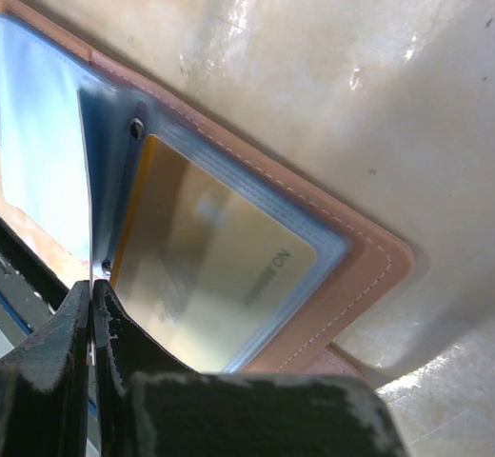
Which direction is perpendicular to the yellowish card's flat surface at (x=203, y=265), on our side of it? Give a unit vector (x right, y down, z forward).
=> [-0.52, 0.44, -0.73]
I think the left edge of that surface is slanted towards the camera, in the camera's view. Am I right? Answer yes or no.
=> No.
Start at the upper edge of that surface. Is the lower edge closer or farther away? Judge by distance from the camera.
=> Farther away.
